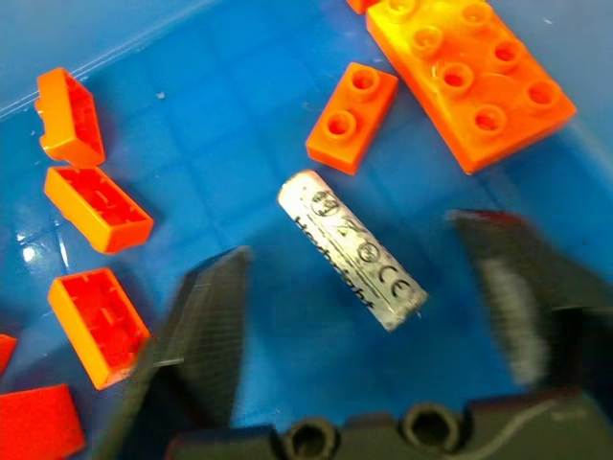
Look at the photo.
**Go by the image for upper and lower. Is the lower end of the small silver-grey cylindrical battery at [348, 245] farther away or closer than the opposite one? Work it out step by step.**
Ends: lower [410, 315]; upper [289, 179]
Axis, upper to lower (right, down, forward): [0.63, 0.73, -0.25]
Result: closer

